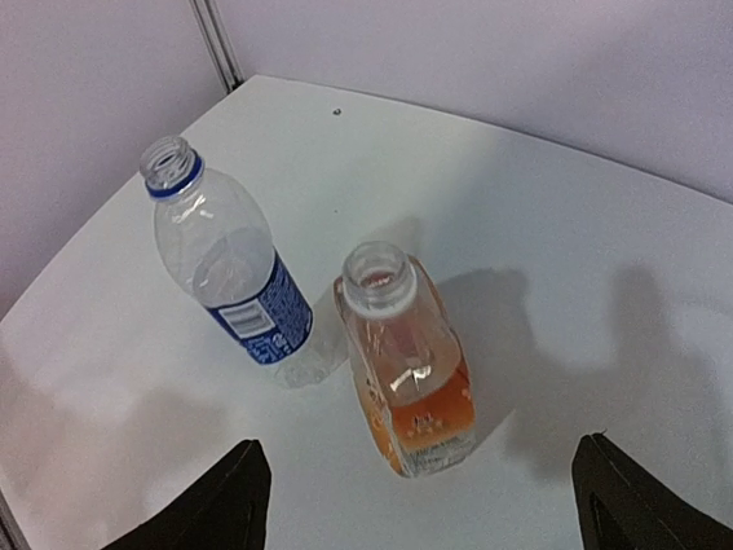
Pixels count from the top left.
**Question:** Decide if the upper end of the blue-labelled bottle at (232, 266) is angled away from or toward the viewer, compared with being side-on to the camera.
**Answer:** toward

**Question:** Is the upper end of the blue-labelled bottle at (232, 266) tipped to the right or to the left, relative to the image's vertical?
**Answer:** left

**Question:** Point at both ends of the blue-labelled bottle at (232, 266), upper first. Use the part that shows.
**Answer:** (156, 142) and (318, 383)

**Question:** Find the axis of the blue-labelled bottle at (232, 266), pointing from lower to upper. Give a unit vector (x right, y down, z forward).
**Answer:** [-0.25, -0.63, -0.74]

